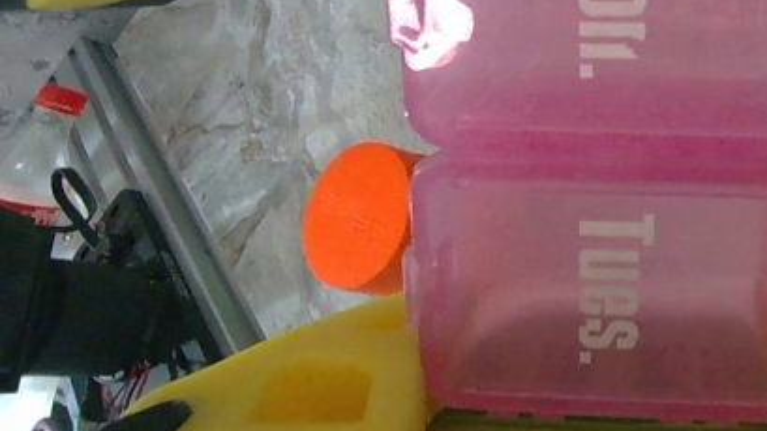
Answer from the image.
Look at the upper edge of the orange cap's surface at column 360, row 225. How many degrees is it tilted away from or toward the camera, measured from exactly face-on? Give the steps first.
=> Normal (right, down, forward): x=-0.69, y=-0.14, z=-0.71
Result: away by 11°
